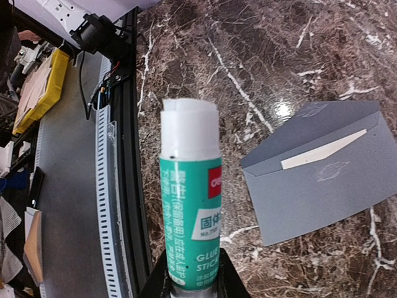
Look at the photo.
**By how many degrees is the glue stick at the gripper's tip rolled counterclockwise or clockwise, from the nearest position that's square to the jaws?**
1 degree CCW

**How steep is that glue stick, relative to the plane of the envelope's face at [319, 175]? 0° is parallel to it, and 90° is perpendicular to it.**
22 degrees

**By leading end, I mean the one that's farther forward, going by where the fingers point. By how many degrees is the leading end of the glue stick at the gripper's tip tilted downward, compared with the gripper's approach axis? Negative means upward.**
-72

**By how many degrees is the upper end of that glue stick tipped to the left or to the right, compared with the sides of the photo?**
2 degrees left

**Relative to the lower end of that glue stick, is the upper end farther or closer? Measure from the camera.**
closer

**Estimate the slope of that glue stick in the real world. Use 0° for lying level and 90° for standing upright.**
22 degrees

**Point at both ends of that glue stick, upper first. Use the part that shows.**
[189, 98] and [194, 297]

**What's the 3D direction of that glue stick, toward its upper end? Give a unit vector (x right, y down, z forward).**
[-0.02, -0.99, -0.13]

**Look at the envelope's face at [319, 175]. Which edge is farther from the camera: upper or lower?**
upper

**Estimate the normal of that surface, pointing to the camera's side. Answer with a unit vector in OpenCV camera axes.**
[-0.42, -0.26, -0.87]

